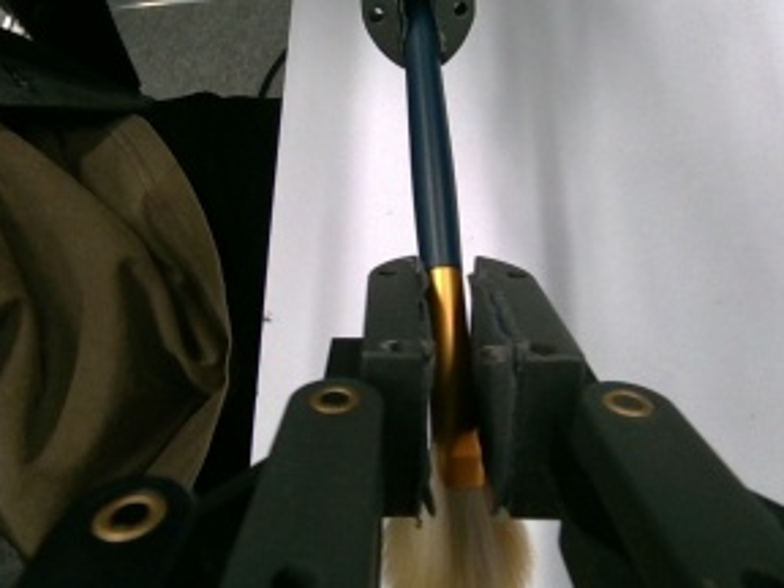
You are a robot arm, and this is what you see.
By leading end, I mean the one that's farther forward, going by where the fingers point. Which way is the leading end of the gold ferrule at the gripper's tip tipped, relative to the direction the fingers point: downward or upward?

Up.

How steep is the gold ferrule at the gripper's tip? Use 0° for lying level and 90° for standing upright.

7°.

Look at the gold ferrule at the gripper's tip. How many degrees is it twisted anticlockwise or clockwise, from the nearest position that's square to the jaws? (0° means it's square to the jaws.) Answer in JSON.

{"direction": "anticlockwise", "degrees": 2}

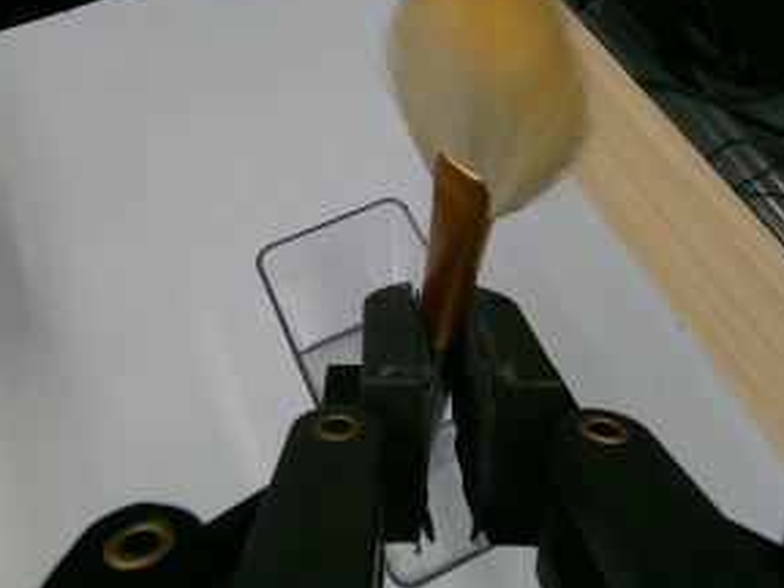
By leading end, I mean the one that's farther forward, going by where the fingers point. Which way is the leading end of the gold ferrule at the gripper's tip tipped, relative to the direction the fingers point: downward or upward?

Down.

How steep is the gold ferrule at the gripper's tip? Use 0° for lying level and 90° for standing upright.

65°.

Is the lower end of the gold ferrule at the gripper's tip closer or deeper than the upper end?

Deeper.

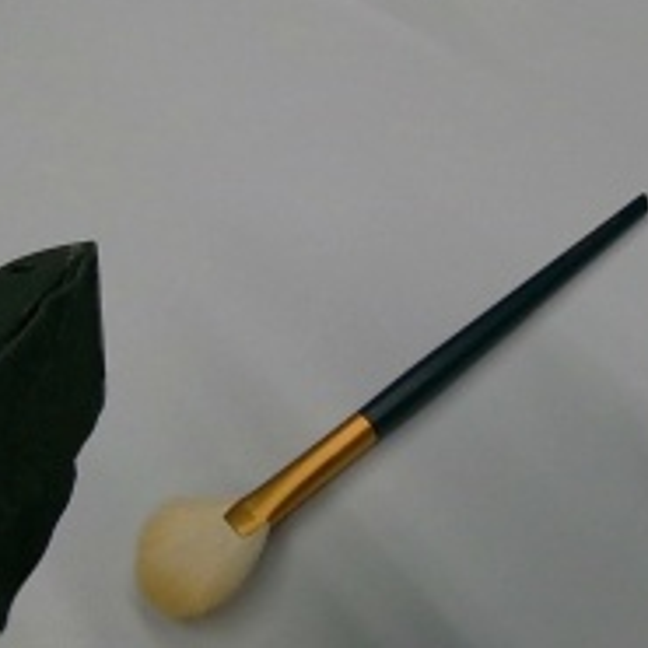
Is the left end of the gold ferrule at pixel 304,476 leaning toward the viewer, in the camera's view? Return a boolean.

True

